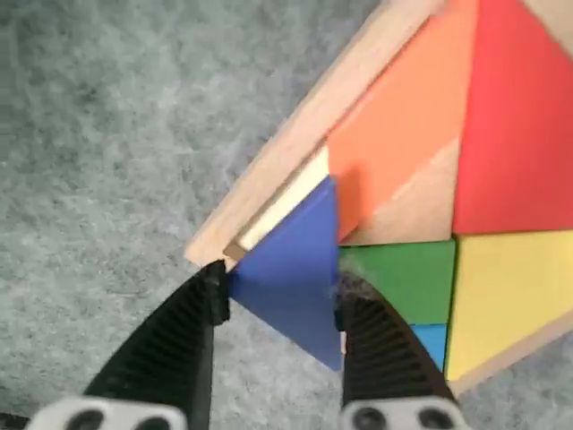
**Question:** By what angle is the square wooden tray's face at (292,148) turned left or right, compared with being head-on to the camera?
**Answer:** 6 deg left.

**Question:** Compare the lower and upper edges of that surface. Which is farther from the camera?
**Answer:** Lower.

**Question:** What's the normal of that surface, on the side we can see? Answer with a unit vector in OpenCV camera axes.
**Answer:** (-0.11, 0.47, -0.88)

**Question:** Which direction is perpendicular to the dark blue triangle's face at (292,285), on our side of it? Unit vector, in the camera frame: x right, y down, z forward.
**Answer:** (-0.17, 0.49, -0.85)

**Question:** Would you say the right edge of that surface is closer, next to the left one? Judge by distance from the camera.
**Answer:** Yep.

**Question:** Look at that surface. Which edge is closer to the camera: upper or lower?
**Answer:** Upper.

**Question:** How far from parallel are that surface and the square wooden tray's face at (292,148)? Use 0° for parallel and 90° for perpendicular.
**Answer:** 4 deg.

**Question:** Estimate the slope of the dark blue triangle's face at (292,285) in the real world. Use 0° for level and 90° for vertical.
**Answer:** 5 deg.

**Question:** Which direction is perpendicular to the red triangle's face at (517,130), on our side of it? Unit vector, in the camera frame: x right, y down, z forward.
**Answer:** (-0.09, 0.51, -0.85)

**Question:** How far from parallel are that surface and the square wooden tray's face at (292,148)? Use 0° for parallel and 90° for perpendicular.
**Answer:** 3 deg.

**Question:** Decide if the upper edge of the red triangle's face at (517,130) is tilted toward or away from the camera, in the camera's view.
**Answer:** Toward.

